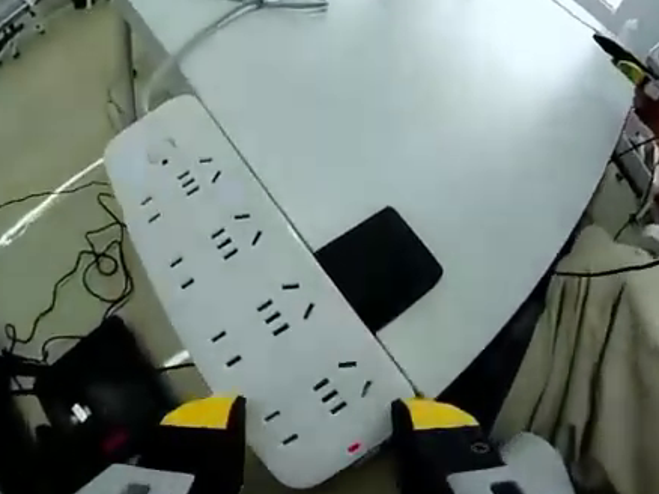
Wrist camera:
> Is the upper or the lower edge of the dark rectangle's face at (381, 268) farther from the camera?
the upper edge
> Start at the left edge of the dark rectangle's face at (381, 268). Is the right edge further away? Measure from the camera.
yep
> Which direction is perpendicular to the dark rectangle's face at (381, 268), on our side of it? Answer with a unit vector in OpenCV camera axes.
x=0.13, y=-0.38, z=-0.92
